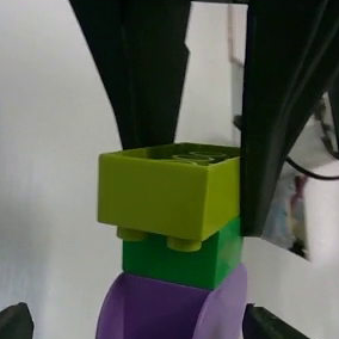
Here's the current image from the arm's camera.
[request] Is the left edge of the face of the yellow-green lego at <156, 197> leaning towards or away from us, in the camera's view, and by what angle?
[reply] 25 degrees away from us.
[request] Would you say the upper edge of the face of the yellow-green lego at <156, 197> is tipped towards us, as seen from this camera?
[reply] Yep.
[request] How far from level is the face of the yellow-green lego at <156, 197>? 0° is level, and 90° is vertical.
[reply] 74 degrees.
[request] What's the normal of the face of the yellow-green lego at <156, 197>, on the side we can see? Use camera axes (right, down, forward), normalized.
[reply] x=-0.40, y=0.09, z=-0.91
